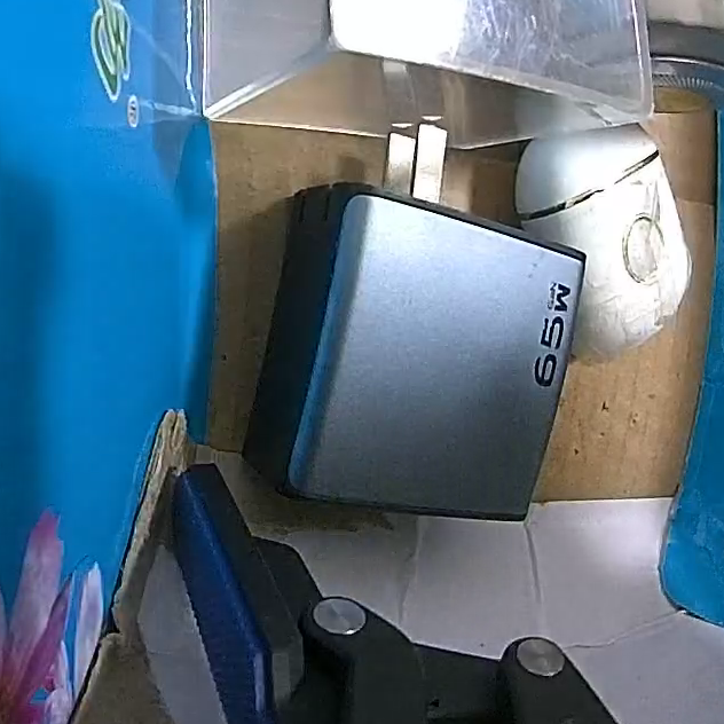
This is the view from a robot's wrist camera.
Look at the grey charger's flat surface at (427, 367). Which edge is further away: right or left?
the right edge
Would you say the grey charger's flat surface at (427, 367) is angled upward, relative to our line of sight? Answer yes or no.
no
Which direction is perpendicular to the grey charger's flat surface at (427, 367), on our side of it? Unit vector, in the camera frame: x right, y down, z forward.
[0.41, 0.19, -0.89]
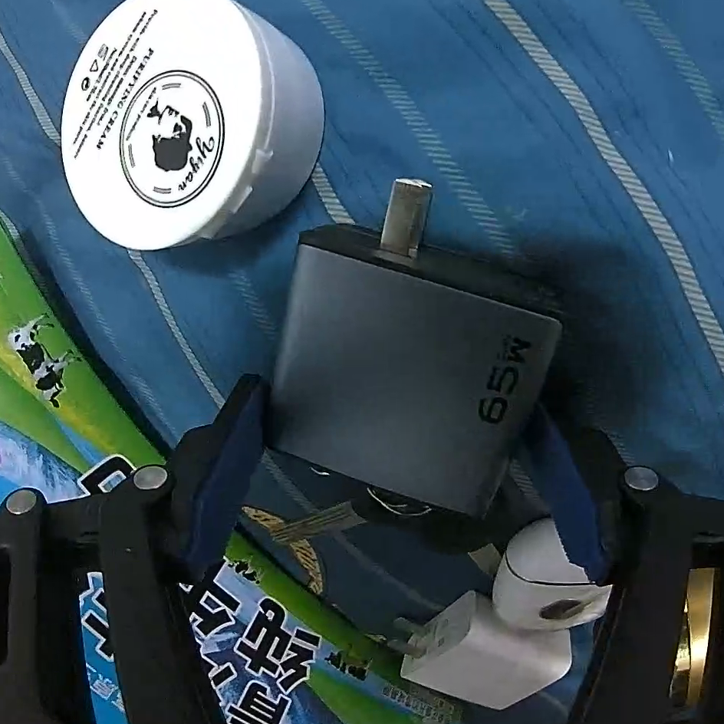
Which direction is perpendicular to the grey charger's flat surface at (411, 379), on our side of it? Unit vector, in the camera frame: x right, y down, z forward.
[-0.24, 0.27, -0.93]
